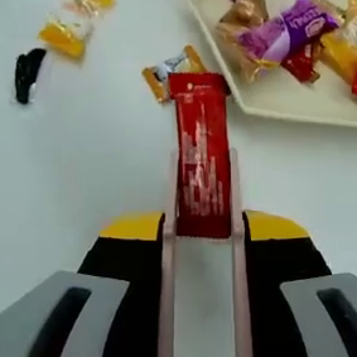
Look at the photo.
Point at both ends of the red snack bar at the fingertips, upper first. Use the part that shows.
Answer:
(199, 72) and (207, 239)
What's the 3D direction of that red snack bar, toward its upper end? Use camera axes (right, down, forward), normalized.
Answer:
[-0.01, -0.98, 0.19]
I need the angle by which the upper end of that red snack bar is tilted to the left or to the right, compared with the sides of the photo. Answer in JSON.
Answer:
{"direction": "left", "degrees": 3}
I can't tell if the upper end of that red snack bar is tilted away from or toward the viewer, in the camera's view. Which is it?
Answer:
Away
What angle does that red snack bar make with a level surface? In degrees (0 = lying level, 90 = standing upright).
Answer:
3 deg
